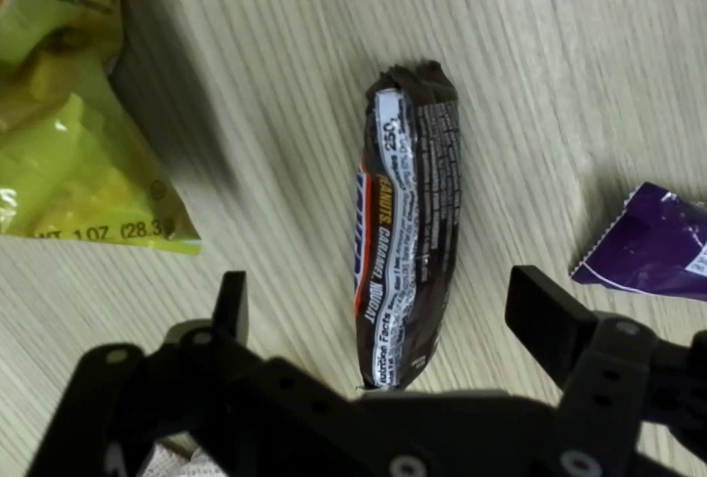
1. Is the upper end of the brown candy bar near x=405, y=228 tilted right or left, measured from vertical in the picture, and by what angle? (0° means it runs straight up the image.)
right by 5°
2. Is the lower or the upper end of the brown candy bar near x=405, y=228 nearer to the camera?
the upper end
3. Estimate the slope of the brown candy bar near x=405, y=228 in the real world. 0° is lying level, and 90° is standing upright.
7°
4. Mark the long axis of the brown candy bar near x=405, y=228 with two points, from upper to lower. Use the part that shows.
x=419, y=60 and x=391, y=392
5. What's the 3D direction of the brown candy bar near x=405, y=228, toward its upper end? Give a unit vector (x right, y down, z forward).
[0.05, -0.96, -0.28]
